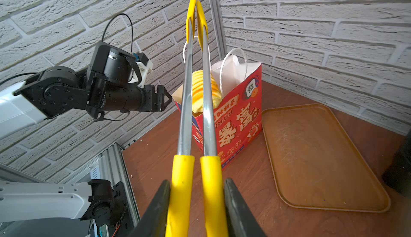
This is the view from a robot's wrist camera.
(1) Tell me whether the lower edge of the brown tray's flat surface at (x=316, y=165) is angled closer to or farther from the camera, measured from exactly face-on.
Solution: closer to the camera
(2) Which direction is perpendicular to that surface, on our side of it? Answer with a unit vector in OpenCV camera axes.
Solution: (-0.24, -0.64, -0.73)
